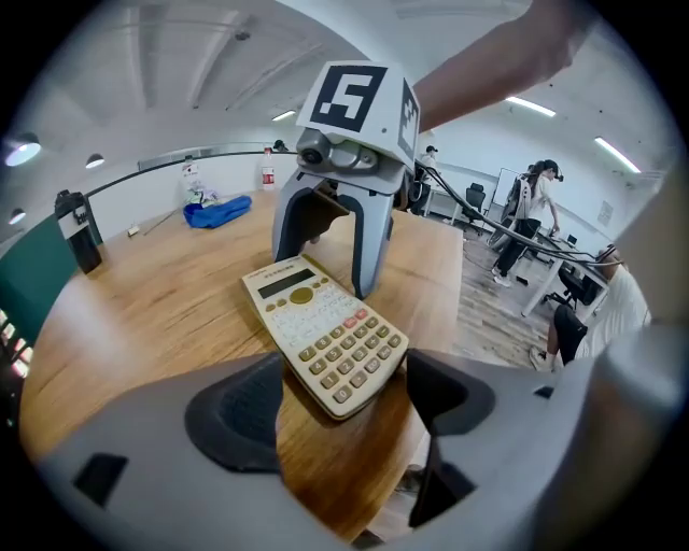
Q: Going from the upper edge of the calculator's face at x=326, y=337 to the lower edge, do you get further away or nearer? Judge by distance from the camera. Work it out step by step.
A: Normal (right, down, forward): (0.06, -0.76, -0.65)
Result: nearer
